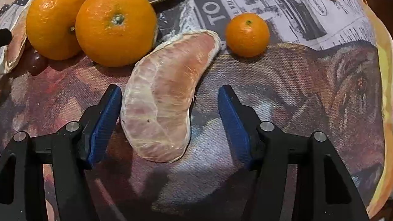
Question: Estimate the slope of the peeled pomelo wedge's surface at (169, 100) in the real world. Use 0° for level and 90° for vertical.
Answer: 24°

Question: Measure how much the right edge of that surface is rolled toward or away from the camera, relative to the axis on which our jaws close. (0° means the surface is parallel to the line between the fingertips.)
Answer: Away by 13°

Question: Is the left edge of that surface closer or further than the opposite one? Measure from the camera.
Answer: Closer

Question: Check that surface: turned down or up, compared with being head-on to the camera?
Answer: Up

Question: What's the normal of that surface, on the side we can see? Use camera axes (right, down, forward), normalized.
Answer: [0.36, -0.14, -0.92]

